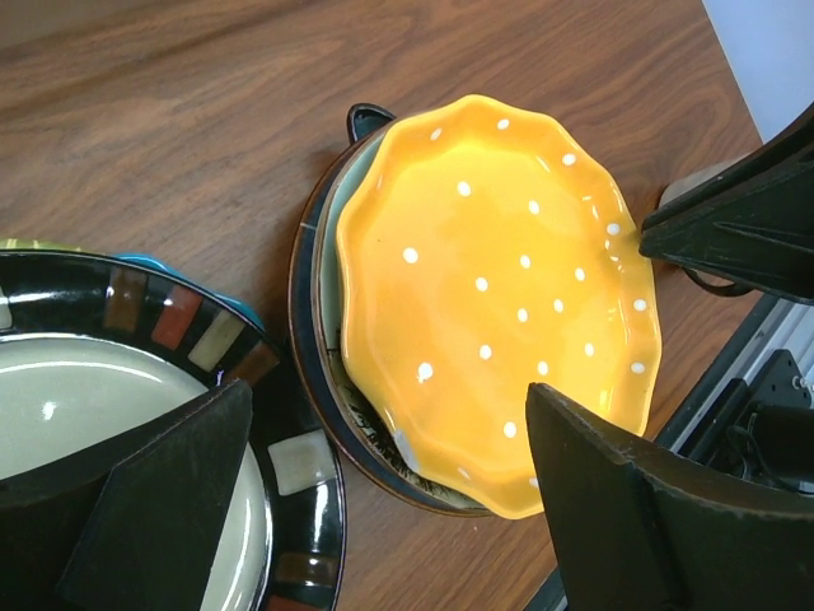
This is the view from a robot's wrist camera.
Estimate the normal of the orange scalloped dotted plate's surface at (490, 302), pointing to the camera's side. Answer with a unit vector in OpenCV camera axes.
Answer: [0.48, -0.15, -0.86]
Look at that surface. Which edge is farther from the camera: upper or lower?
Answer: The upper edge
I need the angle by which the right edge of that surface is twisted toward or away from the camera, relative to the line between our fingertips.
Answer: Away from the camera by 29°
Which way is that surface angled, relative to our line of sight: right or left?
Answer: Right
